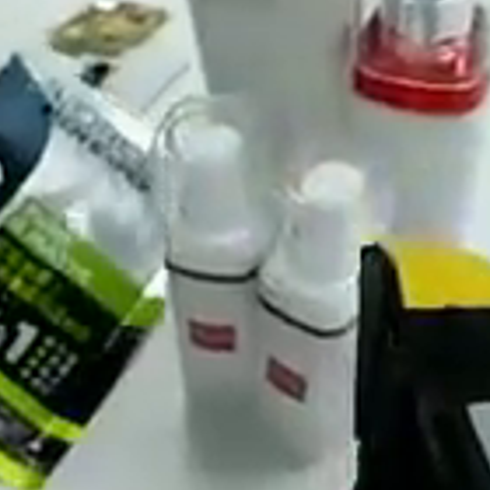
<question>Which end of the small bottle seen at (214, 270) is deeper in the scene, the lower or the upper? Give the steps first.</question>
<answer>Ends: upper (204, 124); lower (216, 414)
Axis, lower to upper (right, down, forward): x=-0.04, y=-0.73, z=-0.68
Result: Lower</answer>
